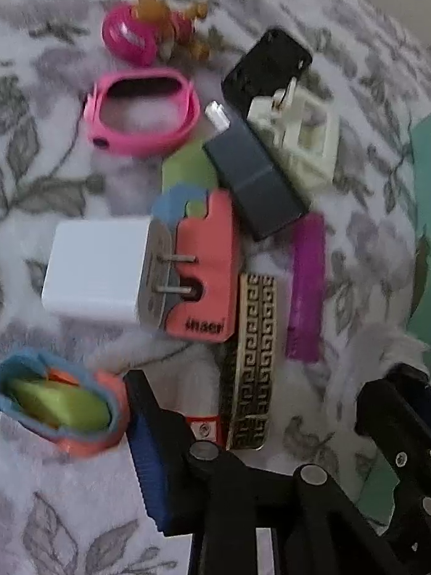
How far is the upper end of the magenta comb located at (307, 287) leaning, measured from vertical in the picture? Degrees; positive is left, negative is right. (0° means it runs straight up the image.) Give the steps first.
Ends: upper (308, 212); lower (300, 361)
Result: -3
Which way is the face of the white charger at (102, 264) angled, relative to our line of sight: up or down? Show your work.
Normal (right, down, forward): [-0.20, -0.26, -0.94]
Result: Up.
